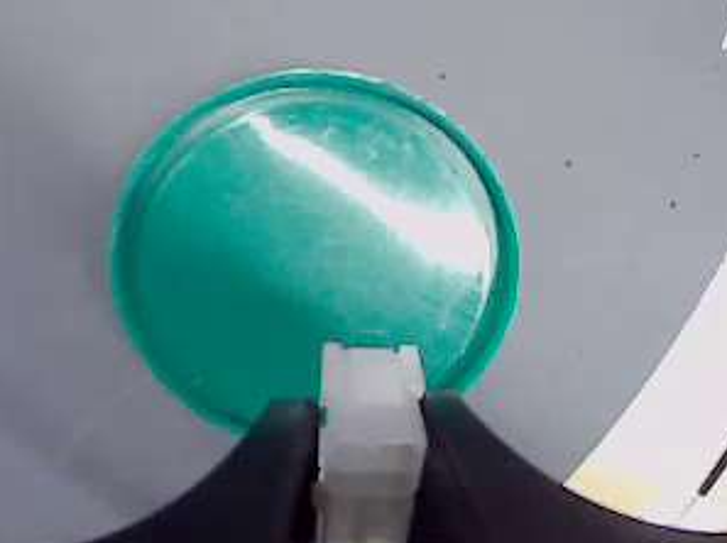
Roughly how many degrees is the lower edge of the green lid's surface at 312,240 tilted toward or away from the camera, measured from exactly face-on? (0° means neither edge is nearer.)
away by 7°
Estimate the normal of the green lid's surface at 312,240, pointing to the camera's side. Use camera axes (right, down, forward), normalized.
(0.06, 0.17, -0.98)
